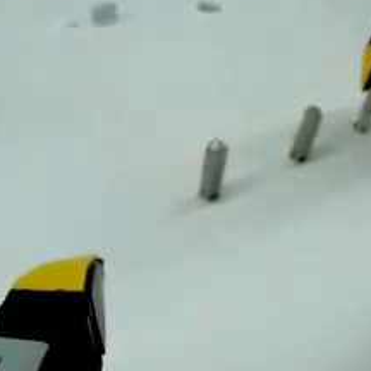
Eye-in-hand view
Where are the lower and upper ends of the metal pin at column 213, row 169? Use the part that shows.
column 207, row 199 and column 218, row 139
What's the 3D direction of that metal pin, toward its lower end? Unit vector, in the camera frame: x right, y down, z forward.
x=-0.07, y=0.65, z=0.76
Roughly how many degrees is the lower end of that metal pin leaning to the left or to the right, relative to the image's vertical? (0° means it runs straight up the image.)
left by 10 degrees
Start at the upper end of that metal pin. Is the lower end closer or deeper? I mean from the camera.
deeper
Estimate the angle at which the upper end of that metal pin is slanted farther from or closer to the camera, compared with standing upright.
farther by 2 degrees
